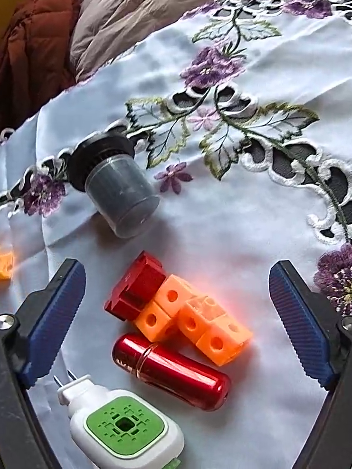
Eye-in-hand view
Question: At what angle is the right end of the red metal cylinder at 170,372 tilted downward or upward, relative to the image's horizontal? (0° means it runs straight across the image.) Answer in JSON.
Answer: {"direction": "down", "degrees": 27}

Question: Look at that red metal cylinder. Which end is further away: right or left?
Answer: left

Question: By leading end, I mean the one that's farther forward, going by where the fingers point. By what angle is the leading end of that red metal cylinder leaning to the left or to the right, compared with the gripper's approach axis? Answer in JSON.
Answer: {"direction": "left", "degrees": 58}

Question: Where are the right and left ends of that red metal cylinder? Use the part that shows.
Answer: 226,398 and 115,342

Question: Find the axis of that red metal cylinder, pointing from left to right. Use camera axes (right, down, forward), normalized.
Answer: [0.85, 0.28, -0.44]

